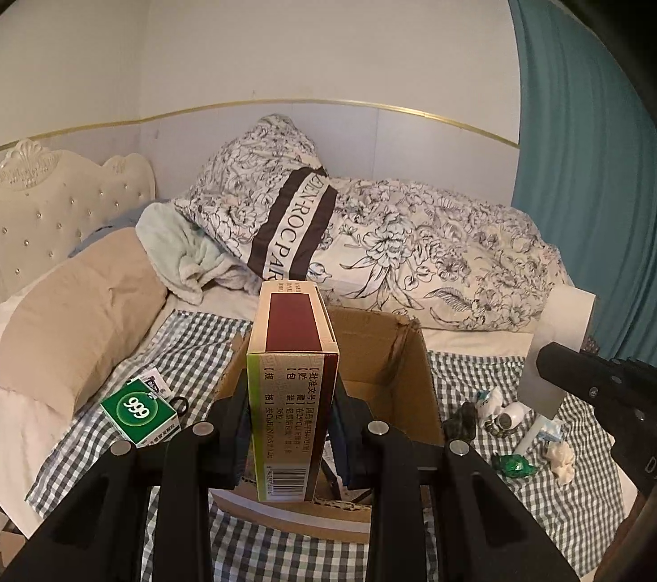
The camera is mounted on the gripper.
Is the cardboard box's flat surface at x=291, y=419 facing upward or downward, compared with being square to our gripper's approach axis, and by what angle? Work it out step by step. Normal (right, down, forward): (0.14, 0.33, -0.93)
Fingers: (-0.15, -0.21, 0.97)
Result: 8° down
